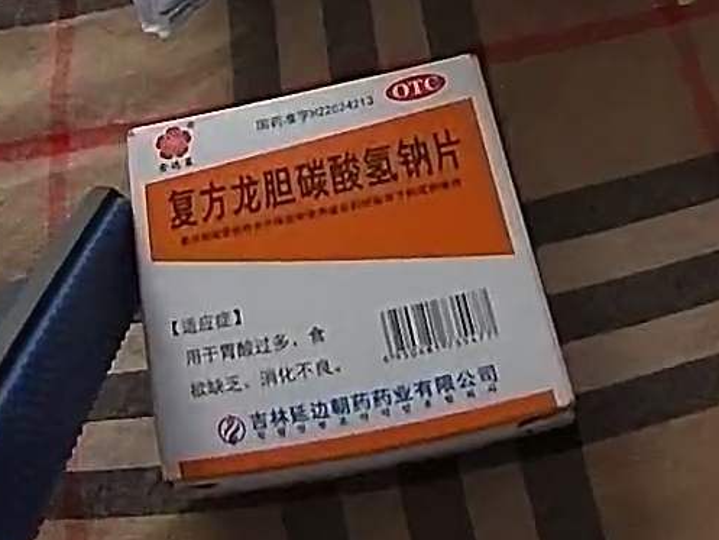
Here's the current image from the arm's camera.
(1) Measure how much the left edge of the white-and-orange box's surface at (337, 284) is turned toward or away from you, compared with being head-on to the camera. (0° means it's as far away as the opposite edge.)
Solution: 12° away
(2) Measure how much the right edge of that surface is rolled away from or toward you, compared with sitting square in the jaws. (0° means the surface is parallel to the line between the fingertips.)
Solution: 4° toward
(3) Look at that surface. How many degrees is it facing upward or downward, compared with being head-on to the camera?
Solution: 15° up
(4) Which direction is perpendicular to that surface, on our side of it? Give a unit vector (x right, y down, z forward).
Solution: [-0.17, -0.26, -0.95]
